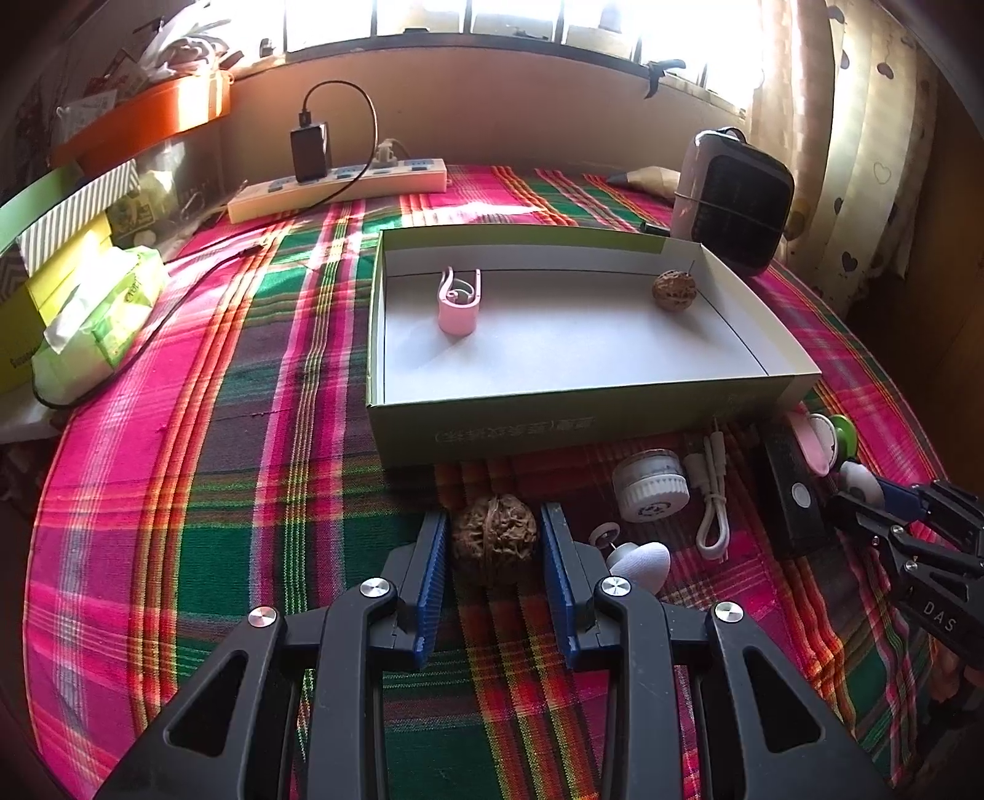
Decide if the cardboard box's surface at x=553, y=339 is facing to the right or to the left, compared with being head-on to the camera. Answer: To the right.
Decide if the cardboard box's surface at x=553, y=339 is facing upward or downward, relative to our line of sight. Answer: Upward.
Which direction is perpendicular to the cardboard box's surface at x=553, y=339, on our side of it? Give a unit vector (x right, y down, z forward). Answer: [0.08, -0.65, -0.75]
